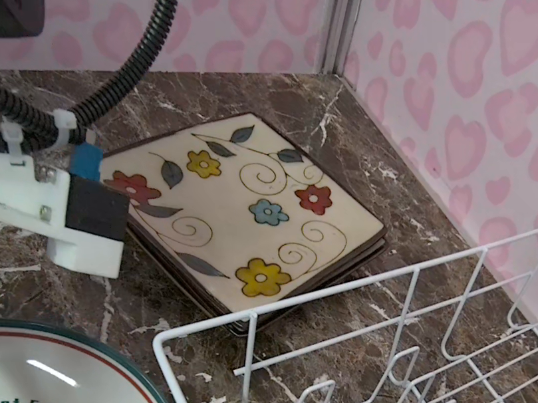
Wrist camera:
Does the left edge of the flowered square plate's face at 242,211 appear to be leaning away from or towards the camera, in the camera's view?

Towards

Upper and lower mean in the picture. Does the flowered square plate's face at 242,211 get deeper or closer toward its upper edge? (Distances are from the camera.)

Deeper

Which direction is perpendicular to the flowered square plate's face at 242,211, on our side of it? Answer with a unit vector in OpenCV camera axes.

[0.17, -0.77, -0.61]

